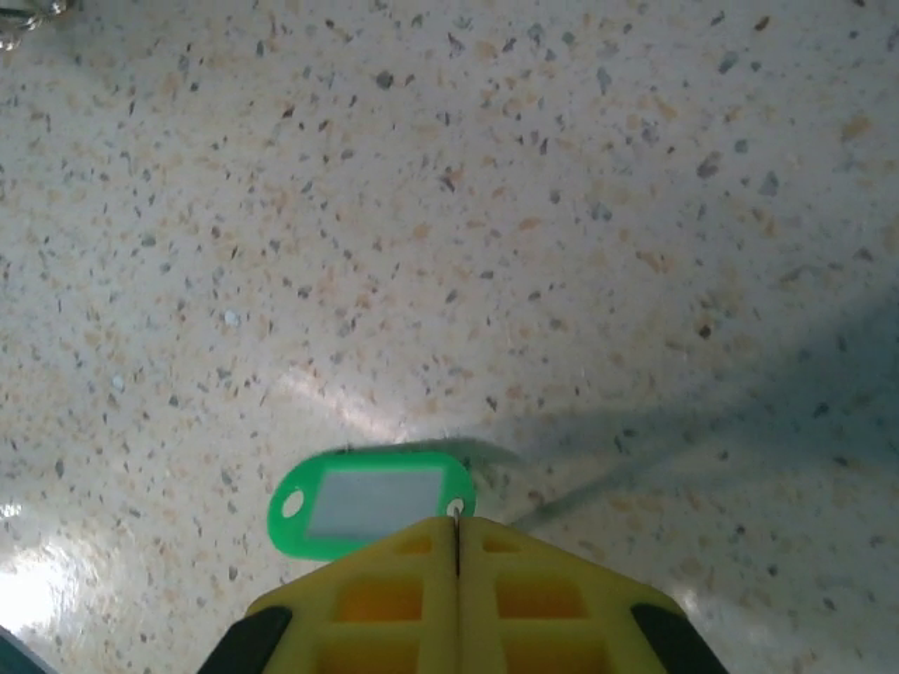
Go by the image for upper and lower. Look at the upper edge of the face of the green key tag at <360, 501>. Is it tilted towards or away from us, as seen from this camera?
away

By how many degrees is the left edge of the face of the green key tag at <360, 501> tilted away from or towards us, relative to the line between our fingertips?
away by 25°

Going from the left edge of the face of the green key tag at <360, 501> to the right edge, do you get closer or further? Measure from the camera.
closer

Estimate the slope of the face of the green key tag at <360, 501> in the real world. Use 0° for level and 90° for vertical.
31°

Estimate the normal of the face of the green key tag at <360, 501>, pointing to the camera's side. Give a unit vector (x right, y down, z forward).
x=-0.44, y=-0.40, z=-0.80

